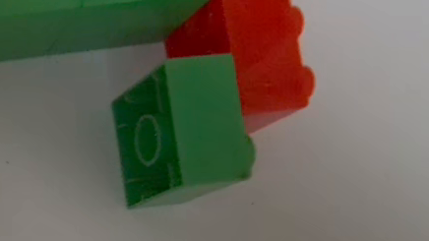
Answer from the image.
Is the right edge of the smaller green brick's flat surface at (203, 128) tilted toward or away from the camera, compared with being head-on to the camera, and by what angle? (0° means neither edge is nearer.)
away from the camera by 29 deg
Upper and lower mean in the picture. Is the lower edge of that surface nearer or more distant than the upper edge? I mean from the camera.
nearer
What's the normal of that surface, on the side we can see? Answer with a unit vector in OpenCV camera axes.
(0.48, -0.29, -0.83)
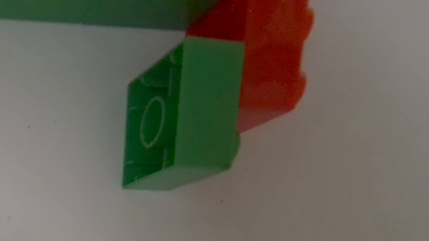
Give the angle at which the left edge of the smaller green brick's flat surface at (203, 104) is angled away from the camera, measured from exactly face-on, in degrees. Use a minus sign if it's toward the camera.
-33
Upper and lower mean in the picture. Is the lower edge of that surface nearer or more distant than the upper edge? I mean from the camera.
nearer
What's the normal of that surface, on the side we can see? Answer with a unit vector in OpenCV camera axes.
(0.55, -0.23, -0.80)
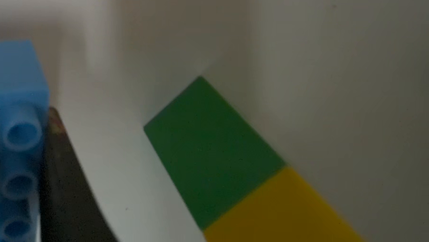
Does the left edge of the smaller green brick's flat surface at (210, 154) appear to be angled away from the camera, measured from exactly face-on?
yes
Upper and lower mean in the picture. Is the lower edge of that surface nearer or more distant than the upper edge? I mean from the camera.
nearer
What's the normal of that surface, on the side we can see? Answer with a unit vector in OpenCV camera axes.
(-0.46, -0.47, -0.76)
